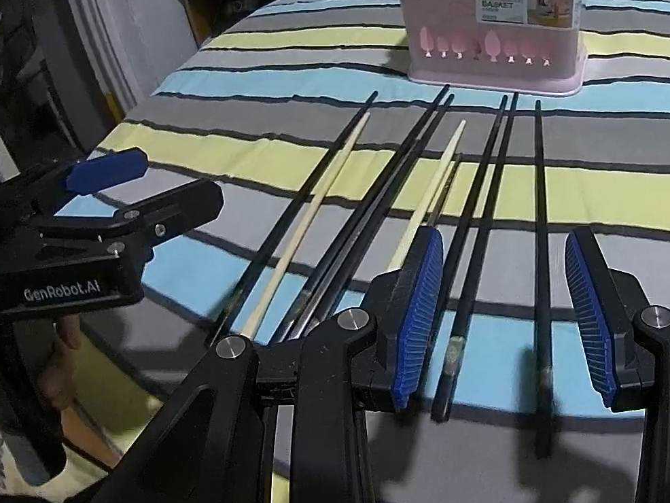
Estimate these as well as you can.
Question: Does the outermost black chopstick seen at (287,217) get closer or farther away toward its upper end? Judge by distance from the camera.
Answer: Farther away.

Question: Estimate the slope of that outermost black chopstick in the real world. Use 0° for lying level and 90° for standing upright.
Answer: 1°.

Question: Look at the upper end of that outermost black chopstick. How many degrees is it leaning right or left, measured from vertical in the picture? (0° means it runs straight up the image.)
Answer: 33° right.

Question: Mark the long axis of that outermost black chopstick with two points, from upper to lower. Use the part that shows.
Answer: (377,91) and (210,348)

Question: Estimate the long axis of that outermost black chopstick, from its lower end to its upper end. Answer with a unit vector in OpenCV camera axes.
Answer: [0.43, -0.78, 0.45]

